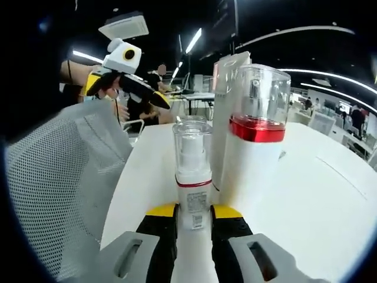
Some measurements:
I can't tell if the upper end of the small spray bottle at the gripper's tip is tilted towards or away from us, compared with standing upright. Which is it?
away
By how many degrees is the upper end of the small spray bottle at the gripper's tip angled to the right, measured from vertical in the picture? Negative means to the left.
-4
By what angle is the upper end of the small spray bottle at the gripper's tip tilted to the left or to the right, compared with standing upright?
left by 3 deg
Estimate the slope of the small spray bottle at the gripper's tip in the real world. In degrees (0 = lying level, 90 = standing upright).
77 deg
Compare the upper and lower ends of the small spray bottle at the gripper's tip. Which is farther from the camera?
lower
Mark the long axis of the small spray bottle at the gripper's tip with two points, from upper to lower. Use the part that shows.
x=188, y=120 and x=196, y=228
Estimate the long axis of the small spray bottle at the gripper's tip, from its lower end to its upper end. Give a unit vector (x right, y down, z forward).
(-0.07, -0.98, -0.18)
